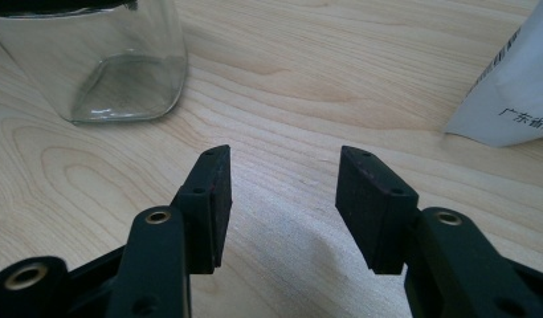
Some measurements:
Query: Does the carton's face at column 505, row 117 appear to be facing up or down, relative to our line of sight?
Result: Down.
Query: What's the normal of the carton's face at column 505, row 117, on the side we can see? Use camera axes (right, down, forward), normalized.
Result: [-0.41, 0.74, -0.54]
